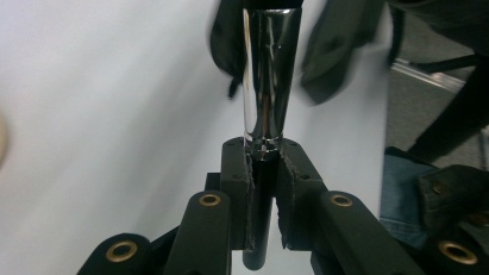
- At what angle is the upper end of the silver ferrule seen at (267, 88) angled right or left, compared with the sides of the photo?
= right by 5 deg
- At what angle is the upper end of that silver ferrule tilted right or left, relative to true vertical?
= left by 16 deg
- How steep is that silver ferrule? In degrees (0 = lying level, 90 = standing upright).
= 64 deg
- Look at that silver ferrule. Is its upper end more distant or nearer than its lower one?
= nearer
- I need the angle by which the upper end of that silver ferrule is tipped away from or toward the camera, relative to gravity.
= away by 22 deg
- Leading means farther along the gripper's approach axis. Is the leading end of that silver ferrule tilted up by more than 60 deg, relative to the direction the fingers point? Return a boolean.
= false
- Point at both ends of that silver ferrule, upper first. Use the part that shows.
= (273, 8) and (261, 160)
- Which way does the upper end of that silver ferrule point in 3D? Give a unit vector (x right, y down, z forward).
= x=0.02, y=-0.81, z=-0.59
